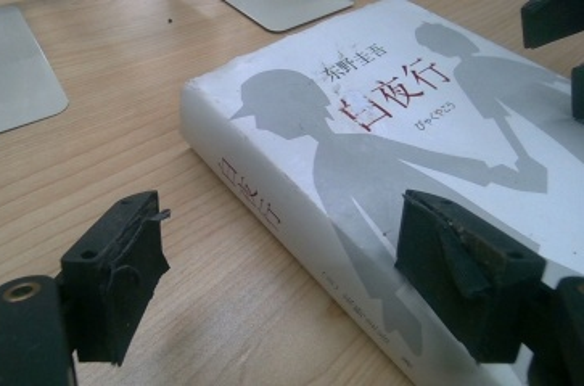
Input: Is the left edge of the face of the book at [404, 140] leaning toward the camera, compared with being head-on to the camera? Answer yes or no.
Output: Yes.
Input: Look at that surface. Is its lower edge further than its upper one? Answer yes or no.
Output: No.
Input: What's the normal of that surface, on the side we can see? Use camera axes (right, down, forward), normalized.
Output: [0.15, -0.57, -0.81]
